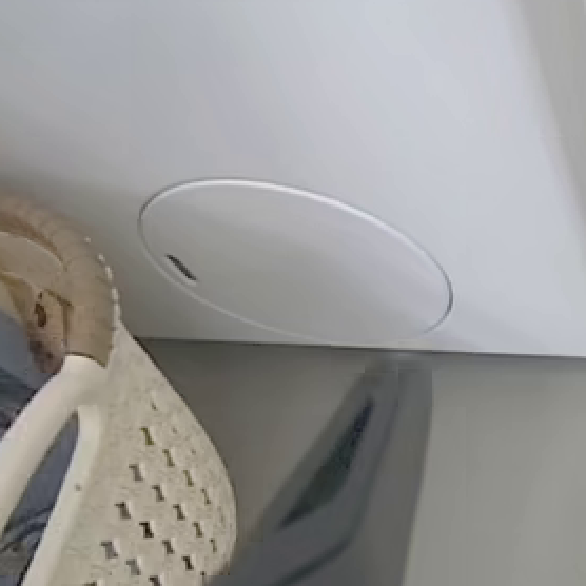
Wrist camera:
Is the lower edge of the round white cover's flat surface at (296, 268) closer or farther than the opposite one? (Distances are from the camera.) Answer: farther
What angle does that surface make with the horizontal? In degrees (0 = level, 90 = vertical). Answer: 90 degrees
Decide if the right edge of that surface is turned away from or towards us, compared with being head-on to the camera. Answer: towards
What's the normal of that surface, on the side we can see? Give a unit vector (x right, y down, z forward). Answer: [-0.27, 0.86, -0.43]
